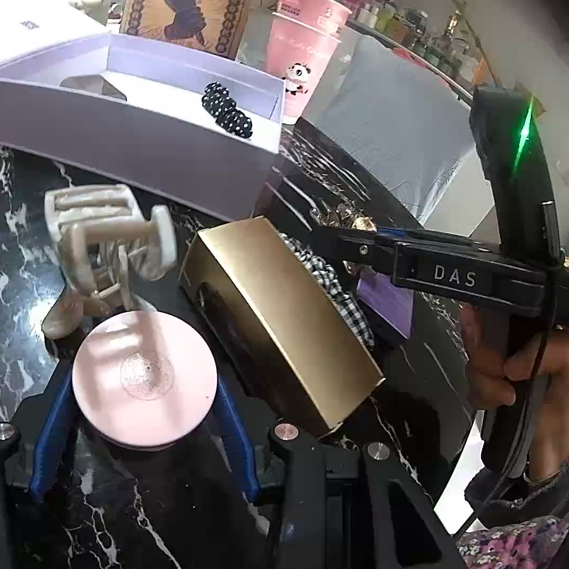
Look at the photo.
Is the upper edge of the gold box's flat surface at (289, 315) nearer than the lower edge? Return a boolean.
False
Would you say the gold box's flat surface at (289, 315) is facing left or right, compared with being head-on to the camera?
Right
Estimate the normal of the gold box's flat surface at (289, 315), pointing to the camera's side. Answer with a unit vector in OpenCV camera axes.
[0.47, -0.58, -0.66]
